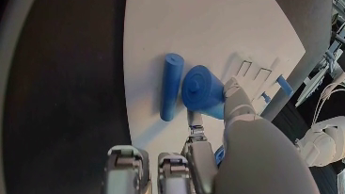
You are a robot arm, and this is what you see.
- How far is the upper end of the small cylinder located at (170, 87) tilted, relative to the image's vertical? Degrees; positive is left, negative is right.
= -7
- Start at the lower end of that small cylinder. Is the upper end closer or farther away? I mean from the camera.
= Closer
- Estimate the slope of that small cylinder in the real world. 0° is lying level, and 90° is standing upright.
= 0 deg
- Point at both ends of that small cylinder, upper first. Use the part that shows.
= (175, 53) and (167, 121)
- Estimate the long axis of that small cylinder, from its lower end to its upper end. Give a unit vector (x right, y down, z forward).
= x=0.12, y=-0.76, z=-0.64
